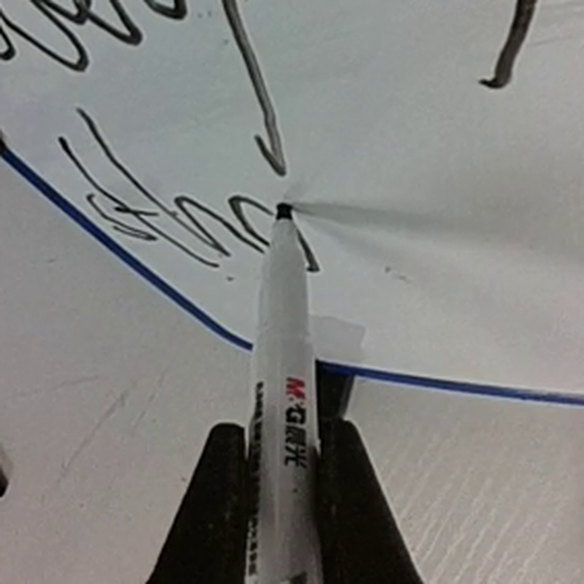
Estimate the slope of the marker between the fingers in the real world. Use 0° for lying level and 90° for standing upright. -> 24 degrees
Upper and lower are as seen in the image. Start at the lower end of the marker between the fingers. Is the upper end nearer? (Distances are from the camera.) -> No
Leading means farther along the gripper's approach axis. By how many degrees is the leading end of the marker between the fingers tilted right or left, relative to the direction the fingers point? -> 0 degrees
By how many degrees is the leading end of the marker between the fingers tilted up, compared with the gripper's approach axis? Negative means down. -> -1
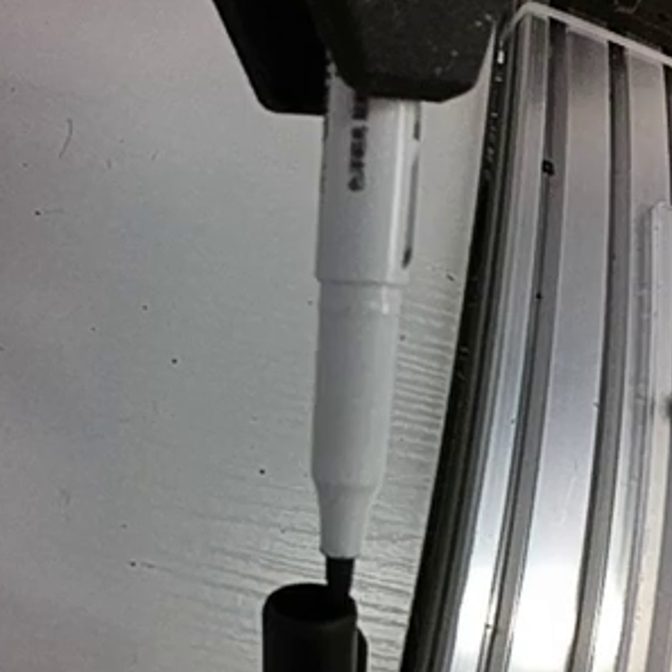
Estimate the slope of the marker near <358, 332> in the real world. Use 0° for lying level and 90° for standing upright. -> 28 degrees
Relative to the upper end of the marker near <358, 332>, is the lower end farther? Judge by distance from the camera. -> Yes
